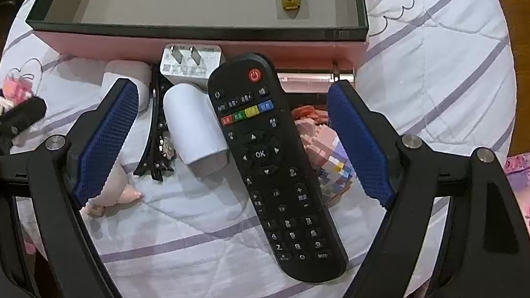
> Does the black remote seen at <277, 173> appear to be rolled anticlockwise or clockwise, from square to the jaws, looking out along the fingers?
anticlockwise
